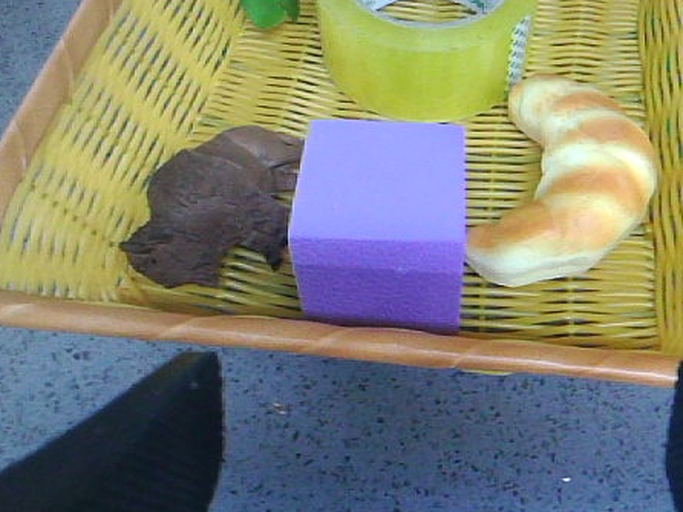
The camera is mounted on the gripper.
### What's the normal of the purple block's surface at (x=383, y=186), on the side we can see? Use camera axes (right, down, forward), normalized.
(-0.11, -0.59, -0.80)

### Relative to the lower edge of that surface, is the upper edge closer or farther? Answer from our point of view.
Farther

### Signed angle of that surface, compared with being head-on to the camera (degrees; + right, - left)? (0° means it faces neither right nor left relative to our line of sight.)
-5

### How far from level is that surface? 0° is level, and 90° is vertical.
7 degrees

